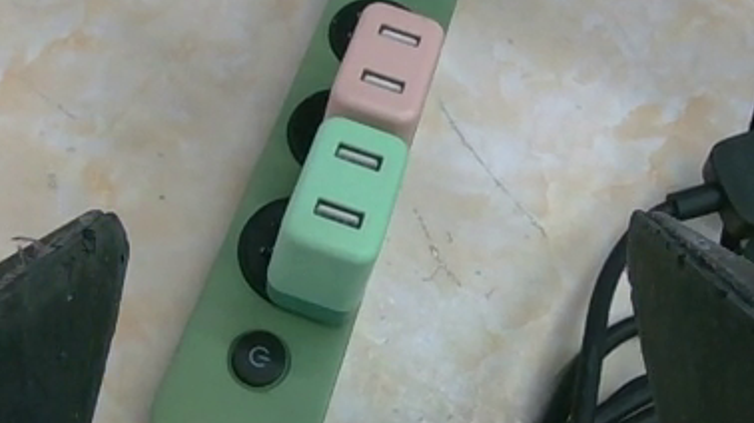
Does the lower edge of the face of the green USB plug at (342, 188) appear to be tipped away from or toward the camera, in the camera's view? Toward the camera.
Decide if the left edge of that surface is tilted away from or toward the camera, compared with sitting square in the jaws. Toward the camera.
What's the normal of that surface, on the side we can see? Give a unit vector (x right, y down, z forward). [0.18, -0.46, -0.87]
